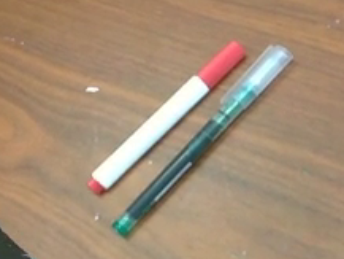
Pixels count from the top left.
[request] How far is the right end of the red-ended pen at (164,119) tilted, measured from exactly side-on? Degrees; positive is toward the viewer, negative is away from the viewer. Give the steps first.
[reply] Ends: right (241,45); left (91,189)
Axis, left to right (right, down, forward): x=0.70, y=-0.71, z=0.08
Result: -5
